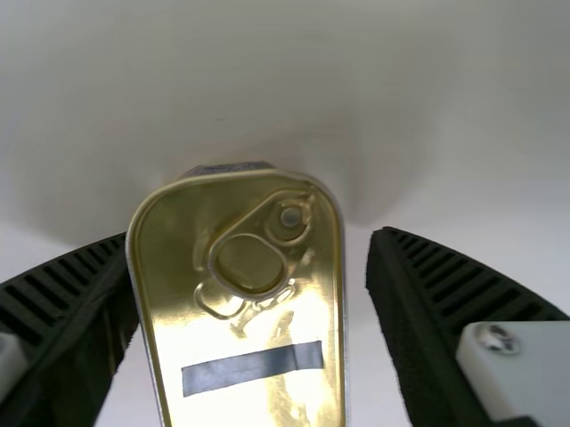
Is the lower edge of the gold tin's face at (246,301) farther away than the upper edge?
yes

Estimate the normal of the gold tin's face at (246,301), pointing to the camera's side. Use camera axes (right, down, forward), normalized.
[0.13, 0.12, -0.98]

